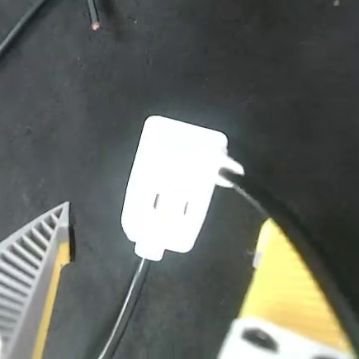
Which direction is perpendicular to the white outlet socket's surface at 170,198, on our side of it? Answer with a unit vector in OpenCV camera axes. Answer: (0.07, 0.16, -0.98)
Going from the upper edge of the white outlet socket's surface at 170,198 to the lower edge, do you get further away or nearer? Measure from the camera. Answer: further away
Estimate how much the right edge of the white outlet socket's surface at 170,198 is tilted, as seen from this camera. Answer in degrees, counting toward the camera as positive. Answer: -3
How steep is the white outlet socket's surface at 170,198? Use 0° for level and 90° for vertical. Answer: 3 deg
